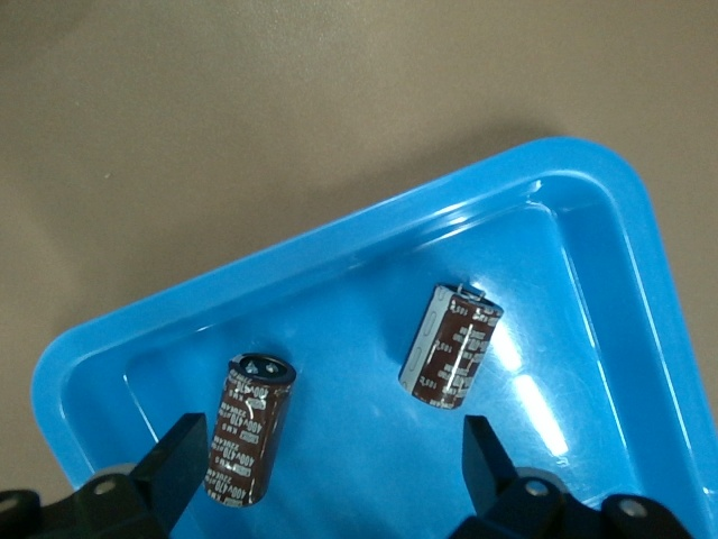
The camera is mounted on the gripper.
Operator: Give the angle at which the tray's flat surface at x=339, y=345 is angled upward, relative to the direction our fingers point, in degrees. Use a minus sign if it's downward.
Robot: -6
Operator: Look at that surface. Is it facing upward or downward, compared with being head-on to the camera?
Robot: Downward
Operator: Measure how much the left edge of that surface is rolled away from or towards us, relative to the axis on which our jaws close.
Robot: 1 degree away from us
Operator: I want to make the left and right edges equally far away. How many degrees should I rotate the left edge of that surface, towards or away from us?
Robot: Turn it 5 degrees towards us
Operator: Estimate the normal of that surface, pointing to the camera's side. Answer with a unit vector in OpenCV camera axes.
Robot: [-0.03, 0.17, -0.98]
